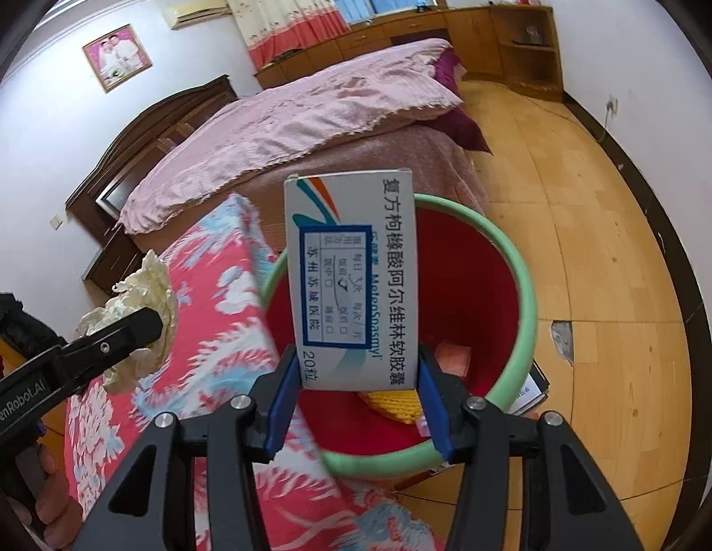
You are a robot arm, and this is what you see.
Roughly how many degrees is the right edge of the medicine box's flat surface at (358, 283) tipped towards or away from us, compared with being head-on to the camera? Towards us by 5°
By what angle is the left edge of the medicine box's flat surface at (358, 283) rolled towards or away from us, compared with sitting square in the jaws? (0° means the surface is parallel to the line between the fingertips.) Away from us by 5°
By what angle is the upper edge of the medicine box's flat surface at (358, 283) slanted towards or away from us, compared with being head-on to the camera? Towards us by 8°
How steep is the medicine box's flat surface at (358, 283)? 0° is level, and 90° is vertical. 46°
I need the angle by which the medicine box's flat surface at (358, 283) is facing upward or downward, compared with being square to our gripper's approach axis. Upward by 8°
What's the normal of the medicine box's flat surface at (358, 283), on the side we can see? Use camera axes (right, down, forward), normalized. (-0.09, 0.10, -0.99)
